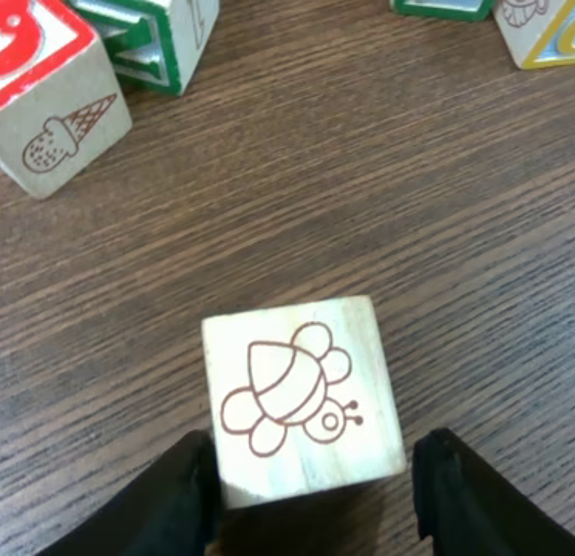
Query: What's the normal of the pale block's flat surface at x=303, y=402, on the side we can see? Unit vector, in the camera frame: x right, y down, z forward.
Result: (0.06, -0.31, -0.95)
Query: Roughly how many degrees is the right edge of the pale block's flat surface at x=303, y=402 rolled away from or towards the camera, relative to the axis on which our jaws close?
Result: away from the camera by 7°
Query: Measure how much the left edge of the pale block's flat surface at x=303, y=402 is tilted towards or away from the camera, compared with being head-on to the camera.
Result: towards the camera by 5°
